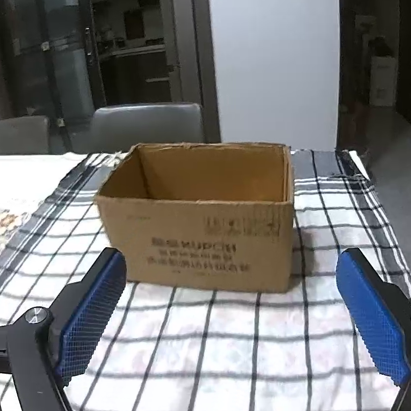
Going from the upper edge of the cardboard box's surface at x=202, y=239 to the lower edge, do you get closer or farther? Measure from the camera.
Farther
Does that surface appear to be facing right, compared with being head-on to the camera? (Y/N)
N
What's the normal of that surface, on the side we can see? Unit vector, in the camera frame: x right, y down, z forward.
(-0.20, 0.60, -0.78)
